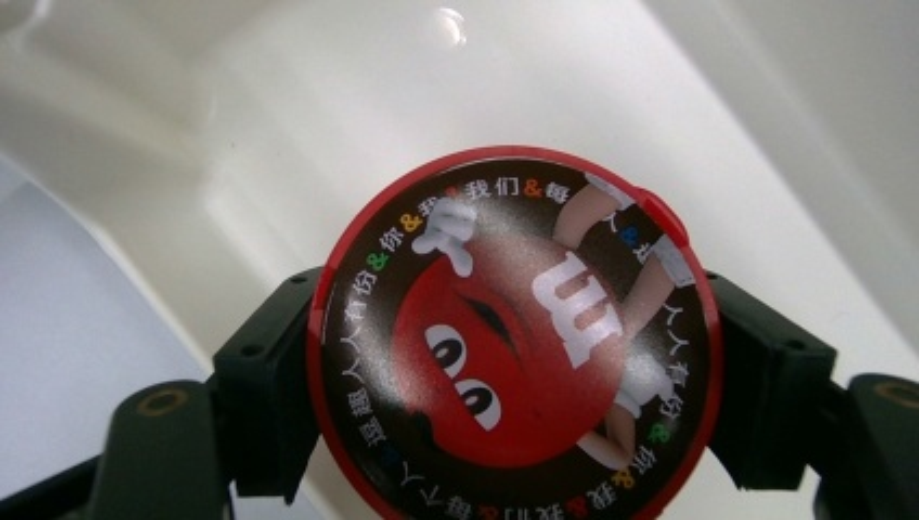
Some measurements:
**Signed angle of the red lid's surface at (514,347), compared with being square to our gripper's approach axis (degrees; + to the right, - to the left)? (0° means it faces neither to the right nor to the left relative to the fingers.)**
-3

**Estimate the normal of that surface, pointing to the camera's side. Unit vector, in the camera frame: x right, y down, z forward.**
(-0.04, -0.04, -1.00)

